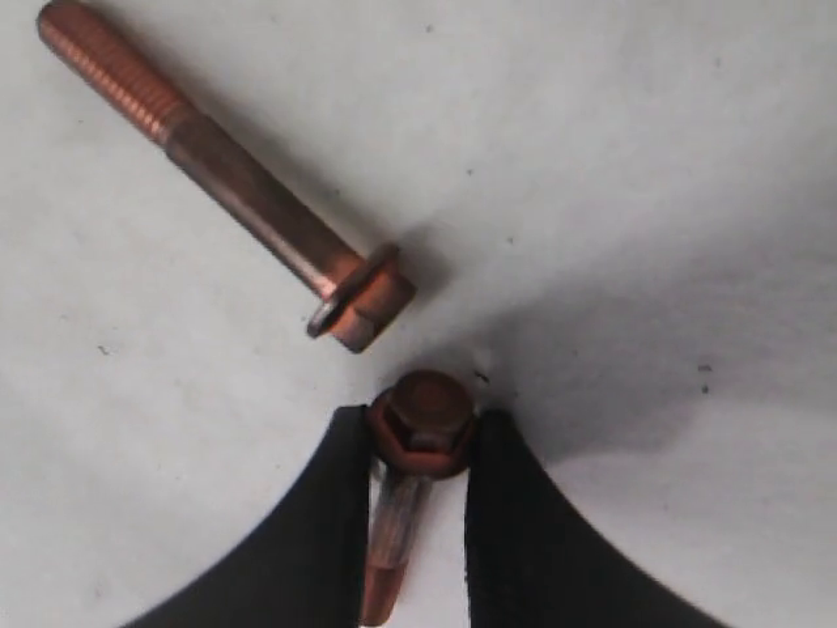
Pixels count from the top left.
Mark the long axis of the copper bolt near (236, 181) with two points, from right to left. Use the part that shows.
(387, 325) and (49, 2)
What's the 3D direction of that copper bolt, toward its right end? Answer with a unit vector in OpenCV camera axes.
(0.72, 0.69, -0.04)
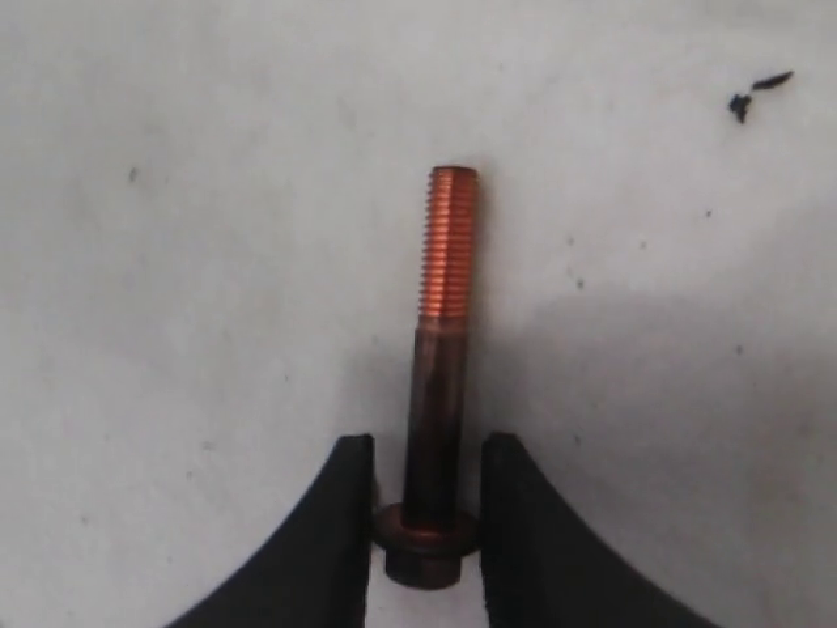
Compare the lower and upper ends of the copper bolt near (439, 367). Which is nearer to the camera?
upper
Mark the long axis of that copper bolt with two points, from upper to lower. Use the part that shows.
(454, 166) and (422, 588)
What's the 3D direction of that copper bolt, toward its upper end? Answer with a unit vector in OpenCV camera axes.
(0.07, -0.99, -0.11)
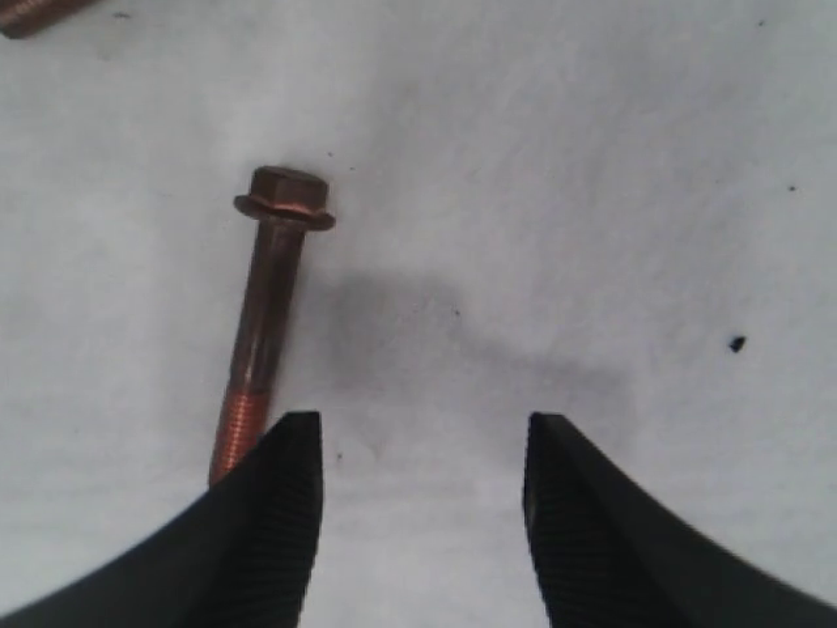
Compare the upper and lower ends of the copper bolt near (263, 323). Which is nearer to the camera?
upper
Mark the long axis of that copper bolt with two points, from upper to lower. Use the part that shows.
(293, 169) and (231, 487)
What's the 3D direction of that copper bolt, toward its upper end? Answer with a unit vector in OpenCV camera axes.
(0.24, -0.93, -0.28)
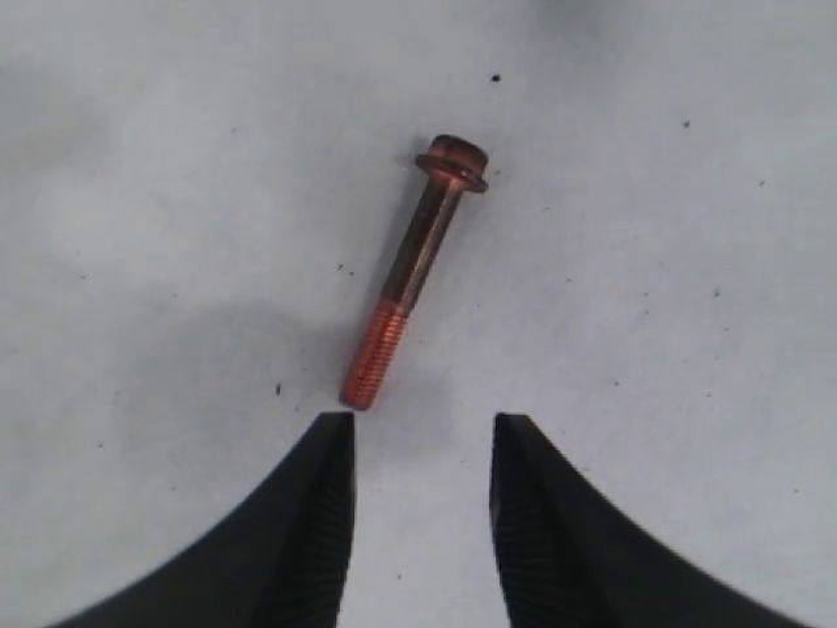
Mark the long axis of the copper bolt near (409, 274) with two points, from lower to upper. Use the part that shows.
(350, 407) and (468, 141)
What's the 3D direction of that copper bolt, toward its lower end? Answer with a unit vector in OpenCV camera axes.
(-0.40, 0.92, 0.02)
